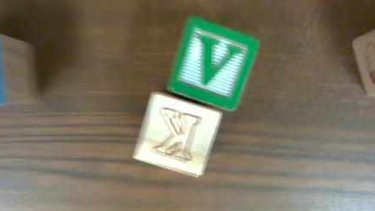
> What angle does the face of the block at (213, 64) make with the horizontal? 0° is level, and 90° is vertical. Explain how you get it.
Normal (right, down, forward): x=0.02, y=0.04, z=-1.00
Up: x=0.02, y=0.04, z=-1.00
Result: 0 degrees
